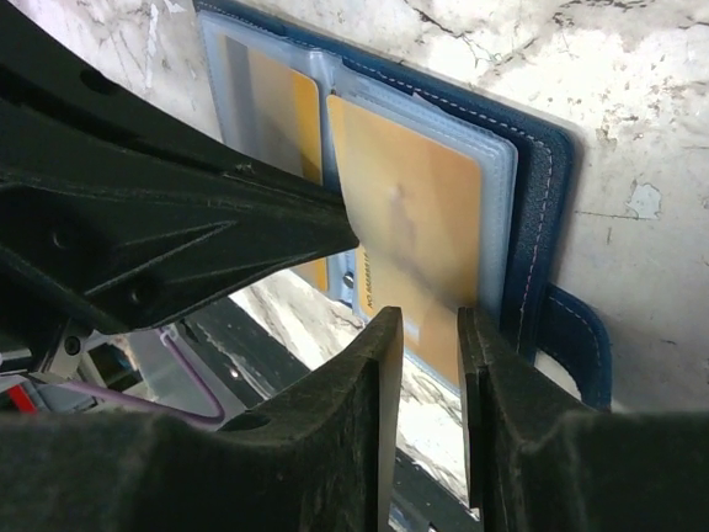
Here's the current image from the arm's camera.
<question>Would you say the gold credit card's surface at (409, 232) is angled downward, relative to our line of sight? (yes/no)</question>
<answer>Yes</answer>
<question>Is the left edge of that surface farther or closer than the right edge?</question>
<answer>Farther</answer>
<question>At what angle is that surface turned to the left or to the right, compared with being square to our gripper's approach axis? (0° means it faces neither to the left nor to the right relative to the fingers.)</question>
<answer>43 deg to the left</answer>
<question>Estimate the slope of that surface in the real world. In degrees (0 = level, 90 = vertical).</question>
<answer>2 deg</answer>
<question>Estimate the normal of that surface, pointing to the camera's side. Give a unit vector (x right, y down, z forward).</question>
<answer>(-0.76, 0.46, -0.45)</answer>
